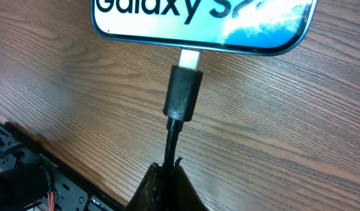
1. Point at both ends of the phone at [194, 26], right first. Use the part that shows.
[307, 32] and [92, 22]
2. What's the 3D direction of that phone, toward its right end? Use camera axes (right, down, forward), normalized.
(0.95, 0.17, -0.27)
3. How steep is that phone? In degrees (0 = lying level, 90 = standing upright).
1°
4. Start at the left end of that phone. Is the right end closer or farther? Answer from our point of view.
closer
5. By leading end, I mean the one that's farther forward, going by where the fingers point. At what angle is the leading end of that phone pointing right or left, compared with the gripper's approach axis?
left by 70°
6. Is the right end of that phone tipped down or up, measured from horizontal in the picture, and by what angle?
down by 3°
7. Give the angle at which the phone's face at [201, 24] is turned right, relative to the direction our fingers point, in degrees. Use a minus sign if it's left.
-20
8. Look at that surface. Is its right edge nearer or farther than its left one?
nearer
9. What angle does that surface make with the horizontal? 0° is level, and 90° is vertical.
13°
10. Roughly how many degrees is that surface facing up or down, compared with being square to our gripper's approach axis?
up by 9°
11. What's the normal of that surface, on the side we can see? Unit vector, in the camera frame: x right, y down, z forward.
(-0.30, 0.26, -0.92)
